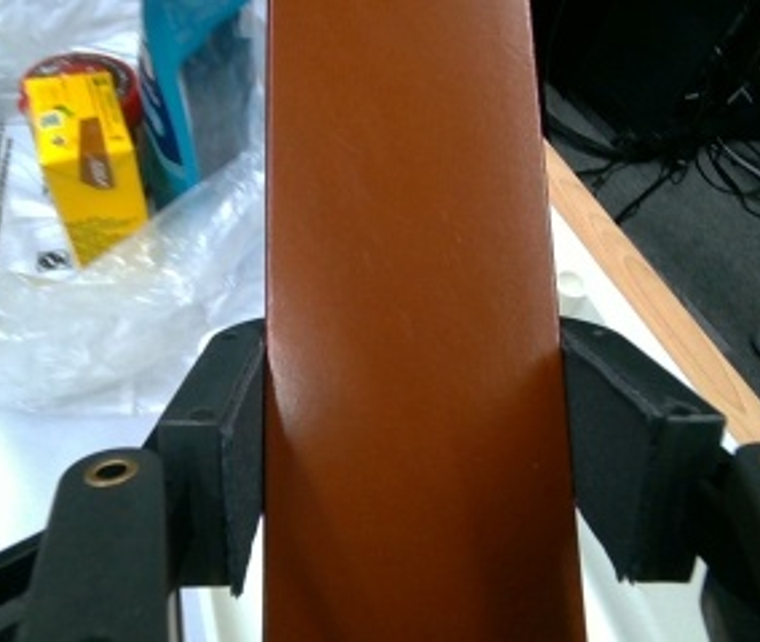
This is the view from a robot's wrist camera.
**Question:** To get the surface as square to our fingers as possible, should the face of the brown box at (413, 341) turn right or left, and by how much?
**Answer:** turn it left by 2°

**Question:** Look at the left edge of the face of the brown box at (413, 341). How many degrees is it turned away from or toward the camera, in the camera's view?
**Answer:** toward by 7°

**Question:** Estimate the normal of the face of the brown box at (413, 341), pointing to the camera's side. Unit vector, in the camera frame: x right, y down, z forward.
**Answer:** x=0.07, y=-0.16, z=-0.98

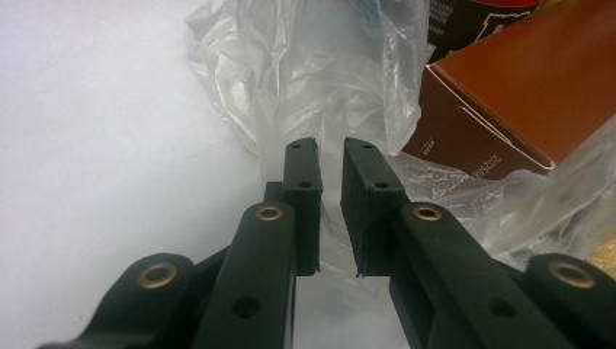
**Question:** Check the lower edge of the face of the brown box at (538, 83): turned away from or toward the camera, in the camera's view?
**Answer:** toward

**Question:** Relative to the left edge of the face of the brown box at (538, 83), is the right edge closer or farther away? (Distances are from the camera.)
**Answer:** farther away

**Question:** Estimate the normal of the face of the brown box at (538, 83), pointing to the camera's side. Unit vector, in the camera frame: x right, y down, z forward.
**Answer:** x=0.11, y=-0.51, z=-0.85

